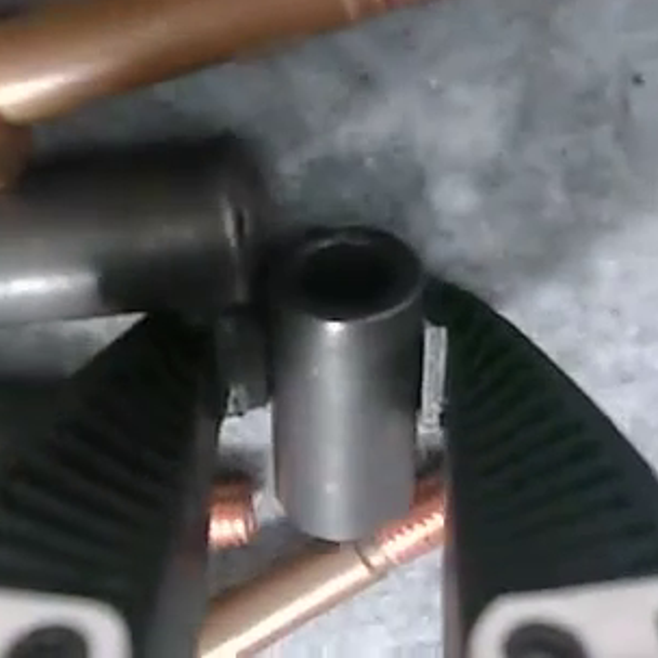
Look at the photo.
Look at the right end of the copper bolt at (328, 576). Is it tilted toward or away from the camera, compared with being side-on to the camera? toward the camera
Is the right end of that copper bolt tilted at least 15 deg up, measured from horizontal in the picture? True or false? true
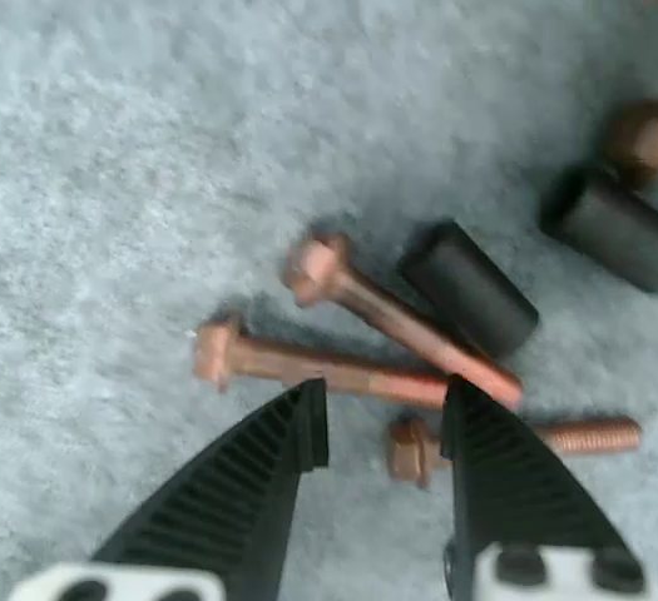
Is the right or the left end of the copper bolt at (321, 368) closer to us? the left end
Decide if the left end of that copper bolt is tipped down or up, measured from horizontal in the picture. up
